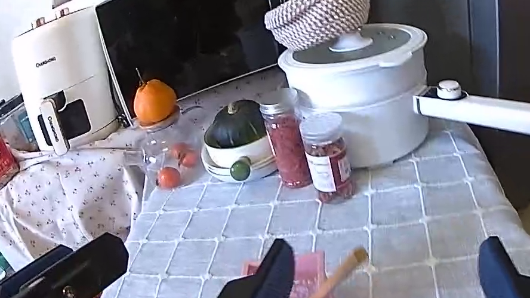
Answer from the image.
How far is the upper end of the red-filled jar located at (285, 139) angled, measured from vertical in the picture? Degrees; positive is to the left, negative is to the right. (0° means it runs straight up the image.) 14
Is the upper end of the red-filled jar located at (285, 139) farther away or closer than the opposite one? closer
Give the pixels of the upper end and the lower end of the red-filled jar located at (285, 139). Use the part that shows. (274, 90) and (298, 188)
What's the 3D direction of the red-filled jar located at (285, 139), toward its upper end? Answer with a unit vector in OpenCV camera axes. x=-0.26, y=-0.87, z=-0.42
